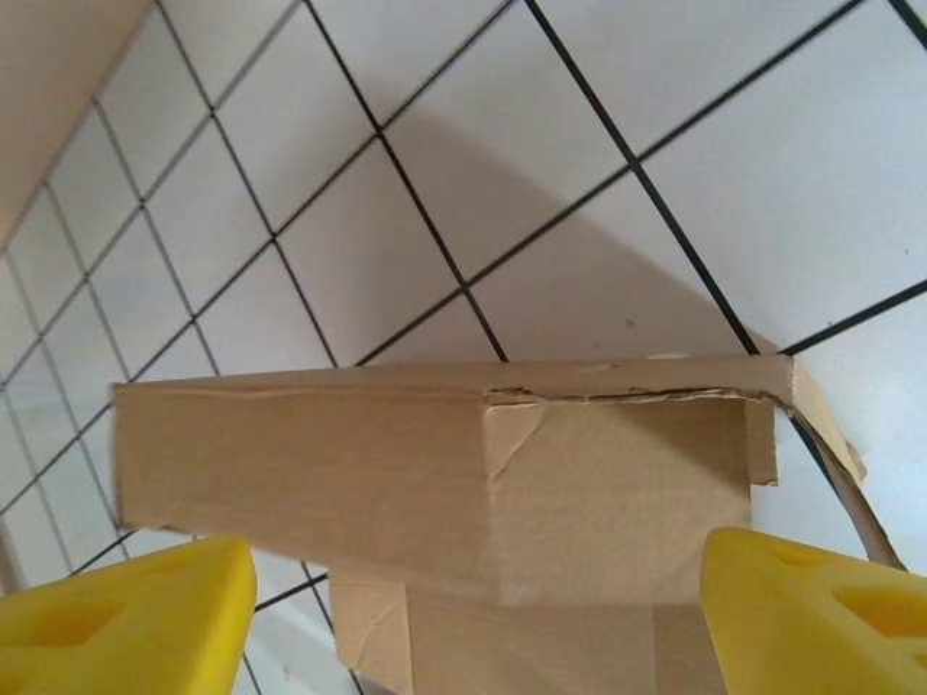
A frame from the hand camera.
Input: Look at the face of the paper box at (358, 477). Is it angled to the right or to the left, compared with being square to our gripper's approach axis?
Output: Left
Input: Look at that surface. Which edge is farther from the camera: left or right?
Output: Left
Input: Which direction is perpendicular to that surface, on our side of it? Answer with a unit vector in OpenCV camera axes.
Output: x=-0.49, y=0.04, z=-0.87
